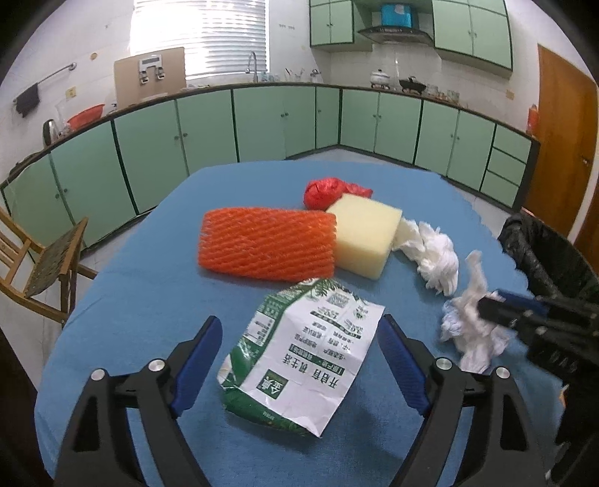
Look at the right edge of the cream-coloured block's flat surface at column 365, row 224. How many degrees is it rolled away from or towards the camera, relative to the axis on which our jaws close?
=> 2 deg towards
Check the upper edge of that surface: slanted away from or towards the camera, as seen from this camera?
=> Away
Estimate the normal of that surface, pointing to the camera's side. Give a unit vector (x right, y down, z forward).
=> [-0.02, -0.77, -0.63]
